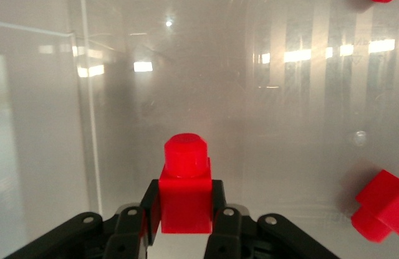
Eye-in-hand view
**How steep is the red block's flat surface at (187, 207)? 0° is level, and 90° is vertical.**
1°

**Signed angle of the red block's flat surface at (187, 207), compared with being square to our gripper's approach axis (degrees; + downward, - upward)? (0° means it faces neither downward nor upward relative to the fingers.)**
3

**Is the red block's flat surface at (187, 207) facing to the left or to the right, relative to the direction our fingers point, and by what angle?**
4° left

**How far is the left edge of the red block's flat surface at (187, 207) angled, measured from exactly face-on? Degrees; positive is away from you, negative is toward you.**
8

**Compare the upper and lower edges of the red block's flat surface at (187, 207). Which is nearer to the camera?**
upper

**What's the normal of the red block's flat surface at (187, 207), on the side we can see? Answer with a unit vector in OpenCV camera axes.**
x=-0.07, y=0.21, z=-0.97

